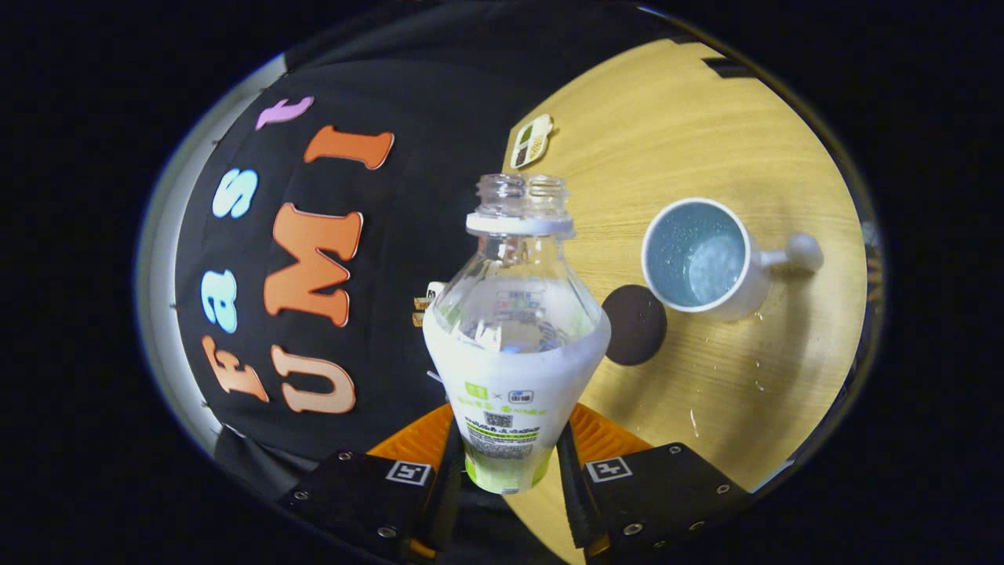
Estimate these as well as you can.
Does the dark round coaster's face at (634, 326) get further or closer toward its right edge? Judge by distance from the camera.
closer
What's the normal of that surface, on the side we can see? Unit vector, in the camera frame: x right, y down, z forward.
x=-0.87, y=-0.14, z=-0.47
